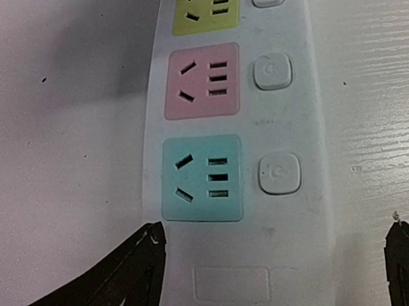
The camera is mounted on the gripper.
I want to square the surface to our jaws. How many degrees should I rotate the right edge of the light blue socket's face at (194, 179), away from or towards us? Turn it 8 degrees away from us.
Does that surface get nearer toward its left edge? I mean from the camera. No.
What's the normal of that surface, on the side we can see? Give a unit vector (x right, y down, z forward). [-0.35, -0.17, -0.92]
